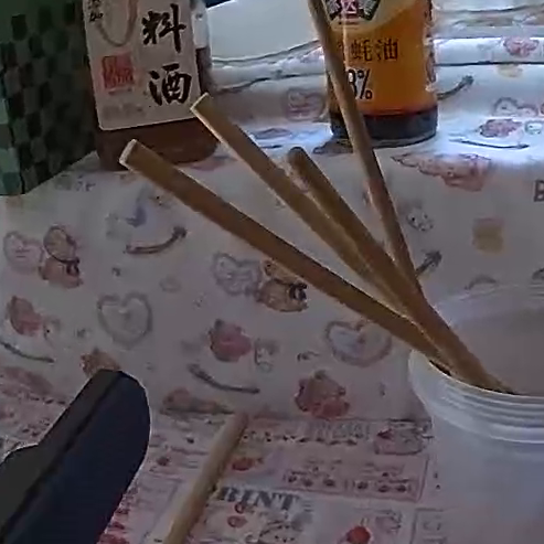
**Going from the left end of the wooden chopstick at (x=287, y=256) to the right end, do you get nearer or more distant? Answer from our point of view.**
More distant.

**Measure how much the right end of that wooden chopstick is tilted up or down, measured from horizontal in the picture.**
Down by 33 deg.

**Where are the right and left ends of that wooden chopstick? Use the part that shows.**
(x=455, y=359) and (x=125, y=148)

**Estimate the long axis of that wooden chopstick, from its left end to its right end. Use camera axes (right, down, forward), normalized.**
x=0.76, y=0.46, z=0.45

